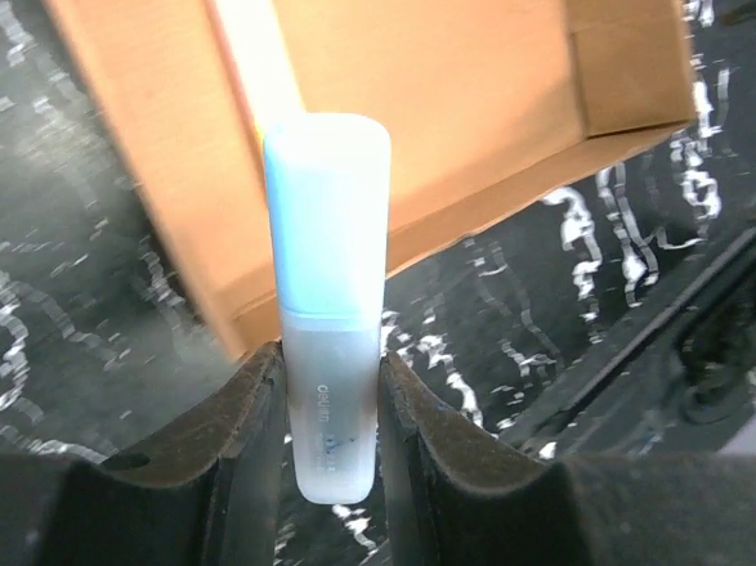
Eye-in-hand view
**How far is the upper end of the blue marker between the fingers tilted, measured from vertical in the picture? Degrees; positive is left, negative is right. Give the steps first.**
Ends: upper (325, 113); lower (334, 503)
Result: 1

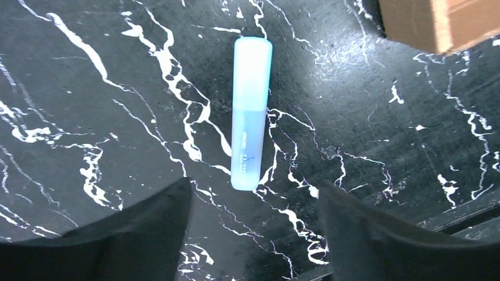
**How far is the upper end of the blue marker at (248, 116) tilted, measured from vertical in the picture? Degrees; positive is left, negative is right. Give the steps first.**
Ends: upper (253, 37); lower (244, 190)
Result: -4

